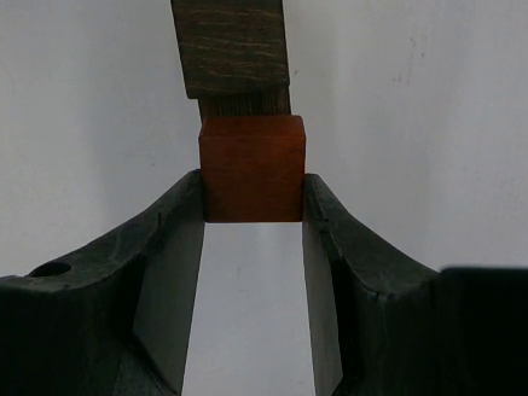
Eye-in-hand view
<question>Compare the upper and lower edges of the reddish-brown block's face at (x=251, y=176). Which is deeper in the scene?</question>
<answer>Lower.</answer>
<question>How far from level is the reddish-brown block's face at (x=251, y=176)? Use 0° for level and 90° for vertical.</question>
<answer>3°.</answer>
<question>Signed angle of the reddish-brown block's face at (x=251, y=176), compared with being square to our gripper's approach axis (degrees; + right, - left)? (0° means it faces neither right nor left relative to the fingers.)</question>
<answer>3</answer>
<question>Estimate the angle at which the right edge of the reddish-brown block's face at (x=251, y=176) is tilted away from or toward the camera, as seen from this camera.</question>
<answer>0°.</answer>
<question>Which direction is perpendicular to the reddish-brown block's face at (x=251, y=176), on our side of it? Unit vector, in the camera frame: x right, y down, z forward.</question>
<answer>(0.02, 0.52, -0.85)</answer>
